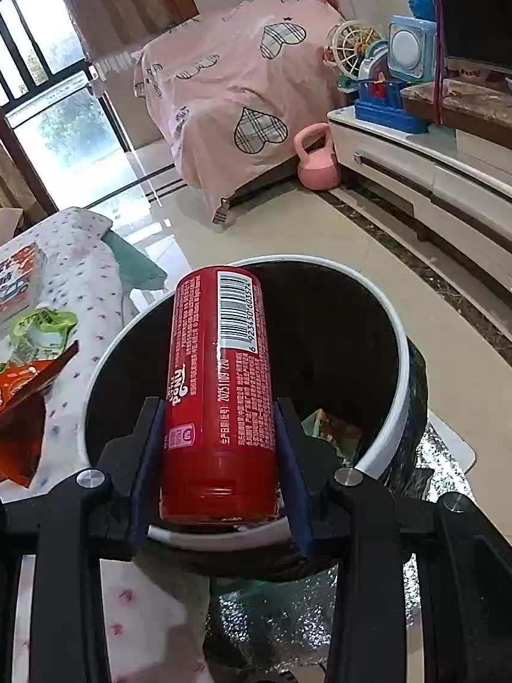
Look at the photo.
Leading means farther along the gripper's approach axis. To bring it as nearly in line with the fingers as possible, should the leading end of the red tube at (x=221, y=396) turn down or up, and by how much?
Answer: turn it 37° down
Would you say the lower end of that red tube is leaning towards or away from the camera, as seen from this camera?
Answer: towards
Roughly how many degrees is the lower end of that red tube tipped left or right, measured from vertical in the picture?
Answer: 0°
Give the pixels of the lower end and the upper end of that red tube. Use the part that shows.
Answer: (x=221, y=524) and (x=221, y=266)
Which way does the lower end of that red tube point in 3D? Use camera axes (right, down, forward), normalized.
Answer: [0.06, 0.83, -0.55]
